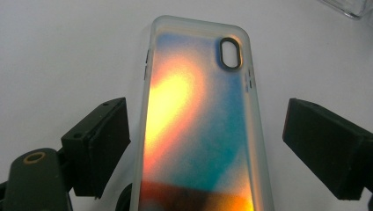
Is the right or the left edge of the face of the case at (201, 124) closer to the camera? The left edge
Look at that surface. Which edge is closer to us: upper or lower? The lower edge
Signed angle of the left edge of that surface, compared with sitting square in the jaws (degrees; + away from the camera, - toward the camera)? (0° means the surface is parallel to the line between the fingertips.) -7
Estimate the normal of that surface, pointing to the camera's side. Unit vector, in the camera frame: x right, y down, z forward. (0.13, -0.35, -0.93)
